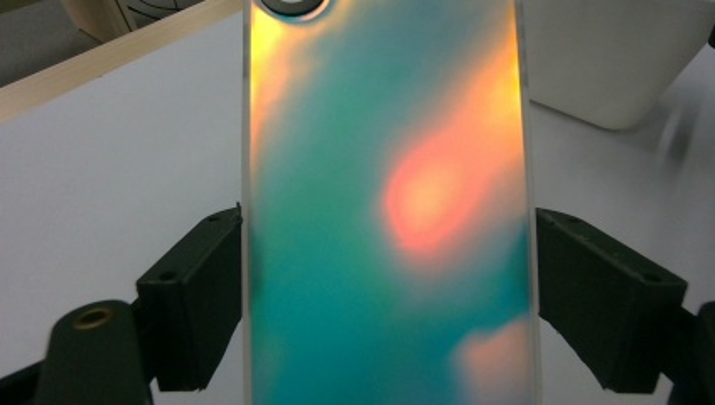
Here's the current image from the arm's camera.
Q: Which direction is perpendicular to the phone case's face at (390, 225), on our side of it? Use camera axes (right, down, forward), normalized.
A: [-0.03, -0.01, -1.00]
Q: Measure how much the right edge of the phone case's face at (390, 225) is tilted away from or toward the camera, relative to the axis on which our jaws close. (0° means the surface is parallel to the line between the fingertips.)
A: toward by 2 degrees
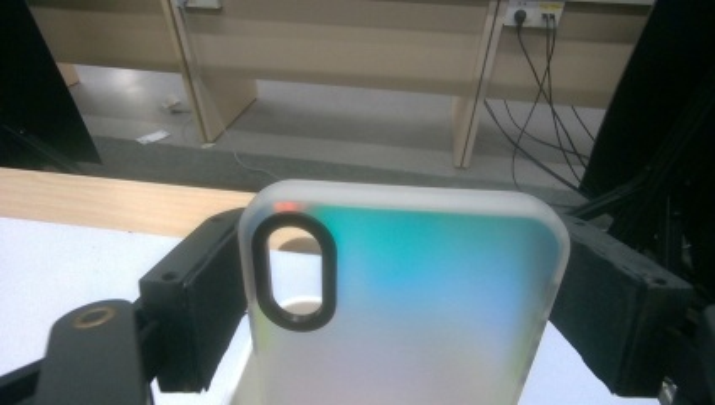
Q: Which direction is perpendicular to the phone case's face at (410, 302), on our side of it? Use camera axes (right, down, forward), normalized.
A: [-0.02, 0.39, -0.92]
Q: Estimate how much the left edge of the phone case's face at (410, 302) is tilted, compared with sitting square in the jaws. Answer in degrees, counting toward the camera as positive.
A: -1
